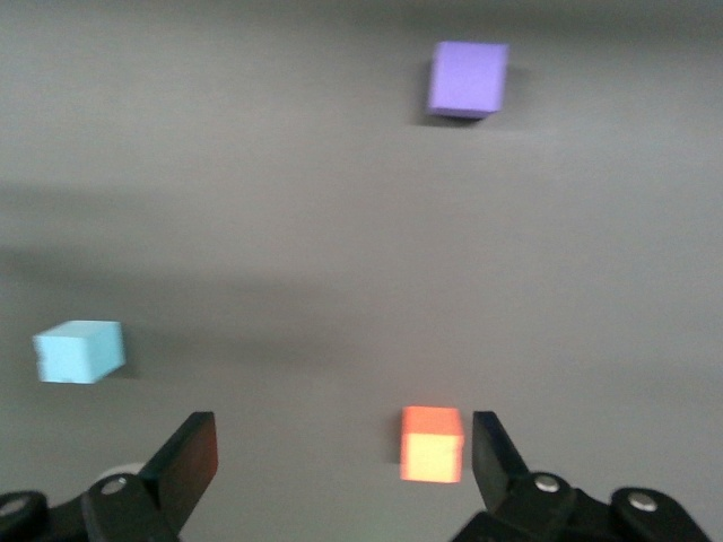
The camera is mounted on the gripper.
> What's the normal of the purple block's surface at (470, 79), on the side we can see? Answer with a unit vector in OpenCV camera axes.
x=-0.12, y=0.21, z=-0.97
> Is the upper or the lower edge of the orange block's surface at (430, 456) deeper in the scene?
the lower edge
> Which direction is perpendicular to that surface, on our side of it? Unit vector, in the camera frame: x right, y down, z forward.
x=-0.08, y=0.20, z=-0.98
